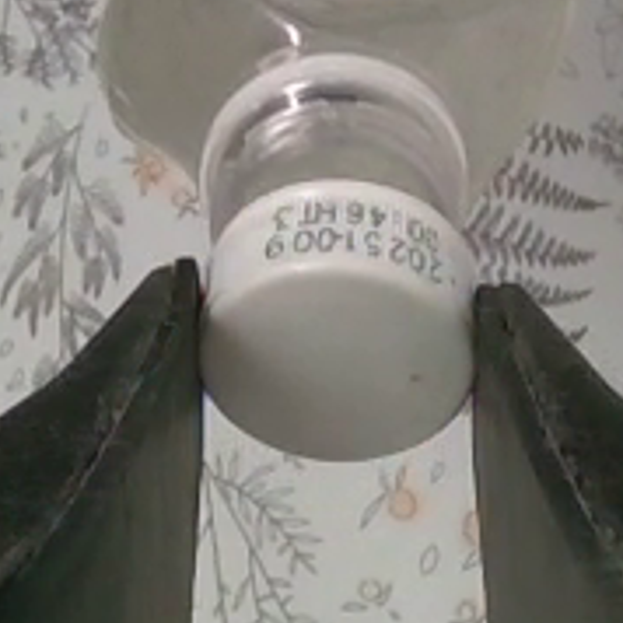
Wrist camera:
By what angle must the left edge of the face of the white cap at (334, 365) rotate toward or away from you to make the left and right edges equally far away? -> turn it toward me by 3 degrees
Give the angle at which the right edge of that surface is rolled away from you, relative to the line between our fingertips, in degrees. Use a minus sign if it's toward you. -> -1
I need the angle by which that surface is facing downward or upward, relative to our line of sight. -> down by 41 degrees
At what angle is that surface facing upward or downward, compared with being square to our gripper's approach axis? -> up by 18 degrees
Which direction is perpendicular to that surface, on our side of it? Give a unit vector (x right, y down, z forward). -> x=-0.05, y=0.63, z=-0.77
